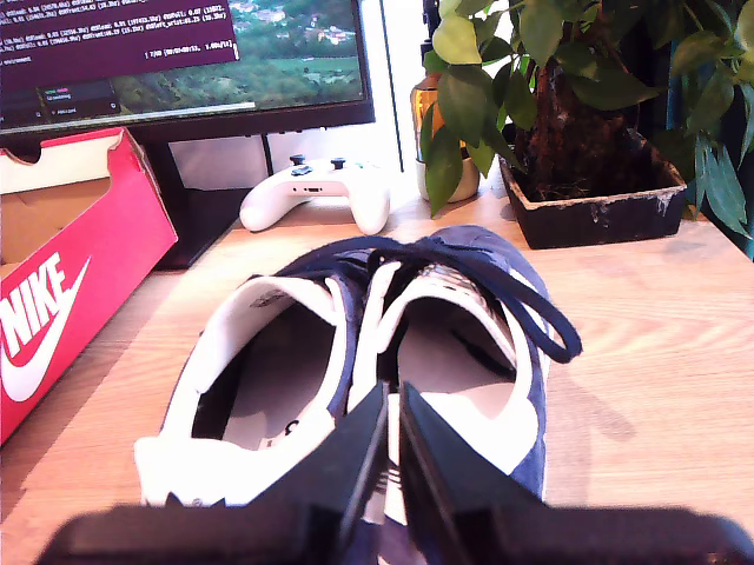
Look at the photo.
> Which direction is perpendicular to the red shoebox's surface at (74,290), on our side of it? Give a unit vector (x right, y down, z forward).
x=0.99, y=-0.08, z=-0.13
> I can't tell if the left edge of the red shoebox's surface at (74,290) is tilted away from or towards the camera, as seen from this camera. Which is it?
Towards
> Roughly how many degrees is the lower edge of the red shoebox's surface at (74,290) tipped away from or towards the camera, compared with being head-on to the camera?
Towards by 8°
